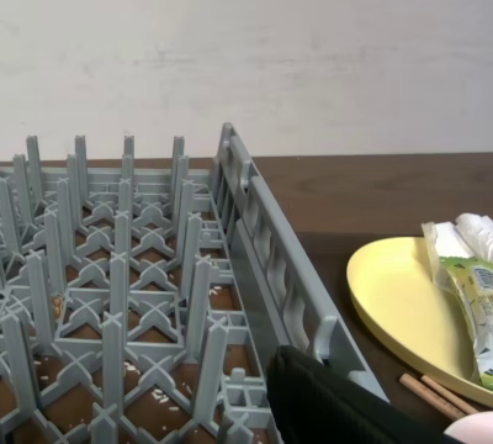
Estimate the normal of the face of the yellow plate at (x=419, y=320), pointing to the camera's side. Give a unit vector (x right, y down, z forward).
(0.18, -0.85, -0.50)
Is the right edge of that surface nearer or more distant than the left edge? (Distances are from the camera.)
more distant
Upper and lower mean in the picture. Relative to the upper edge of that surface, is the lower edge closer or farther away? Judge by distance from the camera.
closer
